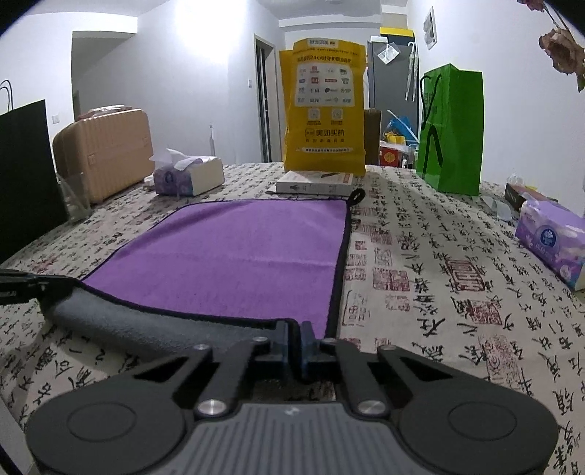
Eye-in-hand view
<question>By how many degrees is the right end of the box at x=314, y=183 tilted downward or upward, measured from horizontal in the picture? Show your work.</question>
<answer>Ends: right x=353, y=185; left x=275, y=182
Result: down by 2°</answer>
